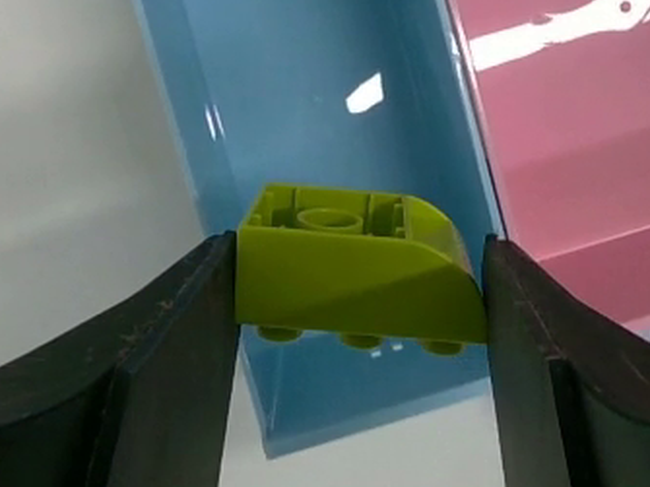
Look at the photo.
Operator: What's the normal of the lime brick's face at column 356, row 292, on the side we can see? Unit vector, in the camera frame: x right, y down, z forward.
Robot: (-0.14, 0.20, -0.97)
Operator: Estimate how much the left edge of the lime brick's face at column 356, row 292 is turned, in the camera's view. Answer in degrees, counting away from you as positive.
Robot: 6
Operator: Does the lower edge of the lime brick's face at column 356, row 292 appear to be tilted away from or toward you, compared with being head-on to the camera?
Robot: Away from me.
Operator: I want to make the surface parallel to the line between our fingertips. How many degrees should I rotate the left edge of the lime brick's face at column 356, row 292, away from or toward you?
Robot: Turn it 3° toward me.
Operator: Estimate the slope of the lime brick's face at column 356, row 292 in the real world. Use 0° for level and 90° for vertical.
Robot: 9°.
